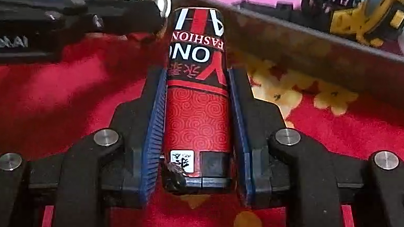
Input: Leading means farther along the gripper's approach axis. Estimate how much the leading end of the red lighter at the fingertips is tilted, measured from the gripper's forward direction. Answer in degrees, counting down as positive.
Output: -28
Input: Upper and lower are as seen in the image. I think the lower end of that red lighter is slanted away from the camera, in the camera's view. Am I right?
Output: No
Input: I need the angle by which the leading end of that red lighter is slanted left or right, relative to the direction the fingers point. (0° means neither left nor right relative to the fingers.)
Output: Left by 1°
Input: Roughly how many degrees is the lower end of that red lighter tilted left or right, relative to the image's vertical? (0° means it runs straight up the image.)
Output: Right by 1°
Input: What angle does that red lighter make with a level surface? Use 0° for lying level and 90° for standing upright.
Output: 2°
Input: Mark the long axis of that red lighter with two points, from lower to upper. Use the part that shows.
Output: column 199, row 192 and column 196, row 7
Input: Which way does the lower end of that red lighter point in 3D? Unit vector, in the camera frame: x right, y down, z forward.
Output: [0.03, 0.90, -0.44]
